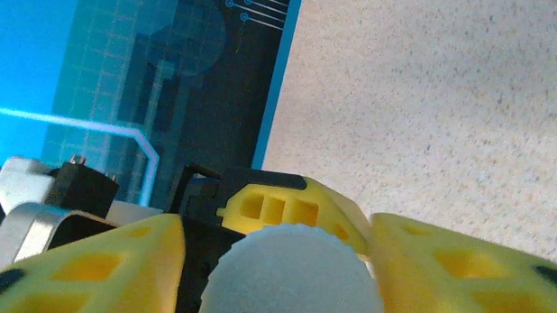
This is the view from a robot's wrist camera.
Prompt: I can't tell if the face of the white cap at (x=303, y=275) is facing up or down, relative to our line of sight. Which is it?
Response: Up.

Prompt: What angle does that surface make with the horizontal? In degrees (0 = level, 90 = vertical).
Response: 61 degrees.

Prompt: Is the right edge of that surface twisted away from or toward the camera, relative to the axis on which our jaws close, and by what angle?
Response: Toward by 1 degree.

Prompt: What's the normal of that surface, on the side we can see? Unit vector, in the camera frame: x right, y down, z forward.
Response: x=-0.01, y=-0.43, z=-0.90

